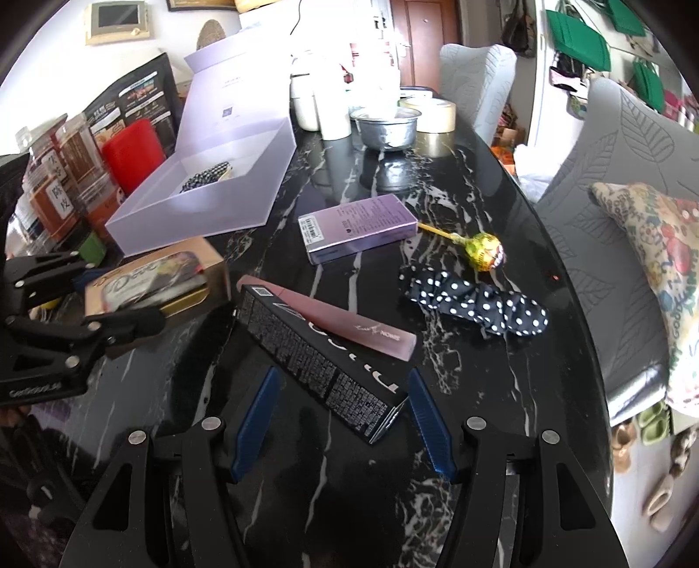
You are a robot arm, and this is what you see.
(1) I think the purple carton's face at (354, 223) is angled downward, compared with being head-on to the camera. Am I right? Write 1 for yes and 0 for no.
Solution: 0
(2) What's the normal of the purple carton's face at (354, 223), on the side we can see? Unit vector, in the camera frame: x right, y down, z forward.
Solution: [-0.11, -0.63, -0.77]
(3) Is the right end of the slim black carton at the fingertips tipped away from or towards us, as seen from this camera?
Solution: towards us
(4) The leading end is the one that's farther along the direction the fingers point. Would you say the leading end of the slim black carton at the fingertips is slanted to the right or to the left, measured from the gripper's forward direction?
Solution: to the left
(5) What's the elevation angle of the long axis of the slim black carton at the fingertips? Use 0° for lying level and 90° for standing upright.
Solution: 3°
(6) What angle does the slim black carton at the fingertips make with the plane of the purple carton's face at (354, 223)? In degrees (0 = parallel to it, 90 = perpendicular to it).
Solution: 2°
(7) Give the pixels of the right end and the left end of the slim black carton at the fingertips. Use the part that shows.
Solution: (393, 422) and (239, 291)
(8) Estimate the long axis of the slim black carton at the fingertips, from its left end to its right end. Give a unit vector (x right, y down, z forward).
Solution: [0.75, 0.47, -0.46]
